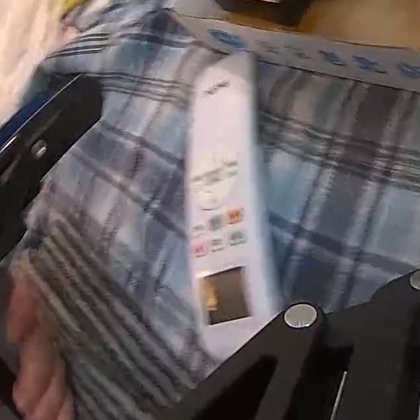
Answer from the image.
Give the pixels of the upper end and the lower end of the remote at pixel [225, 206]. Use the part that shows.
[228, 50] and [250, 359]
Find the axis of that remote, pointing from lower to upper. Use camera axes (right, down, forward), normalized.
(-0.01, -0.90, 0.44)
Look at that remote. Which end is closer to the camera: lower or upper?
the lower end
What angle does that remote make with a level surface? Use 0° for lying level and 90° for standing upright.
1 degree
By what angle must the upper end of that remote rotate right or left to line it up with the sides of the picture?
turn it 4 degrees right
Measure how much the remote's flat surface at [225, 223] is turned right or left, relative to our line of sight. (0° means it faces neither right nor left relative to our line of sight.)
43 degrees left
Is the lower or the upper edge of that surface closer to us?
the lower edge
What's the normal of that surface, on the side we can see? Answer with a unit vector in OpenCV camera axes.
(-0.68, -0.32, -0.67)
